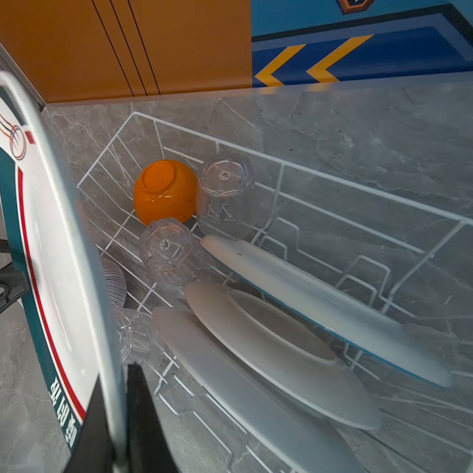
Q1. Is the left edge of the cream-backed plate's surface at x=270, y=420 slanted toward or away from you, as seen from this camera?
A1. Toward me.

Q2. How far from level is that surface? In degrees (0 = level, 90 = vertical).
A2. 57 degrees.

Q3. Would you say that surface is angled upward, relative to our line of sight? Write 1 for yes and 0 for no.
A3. 1

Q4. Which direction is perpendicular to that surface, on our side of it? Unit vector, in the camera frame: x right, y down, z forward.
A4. (0.46, -0.85, -0.26)

